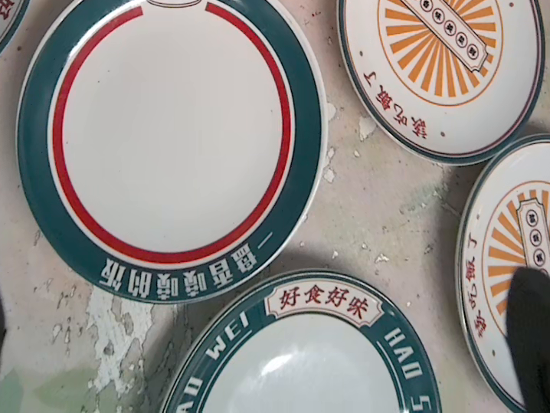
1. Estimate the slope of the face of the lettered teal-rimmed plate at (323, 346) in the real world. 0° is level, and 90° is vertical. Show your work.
Normal (right, down, forward): x=0.25, y=0.36, z=-0.90
Up: x=0.38, y=0.18, z=-0.91
Result: 13°
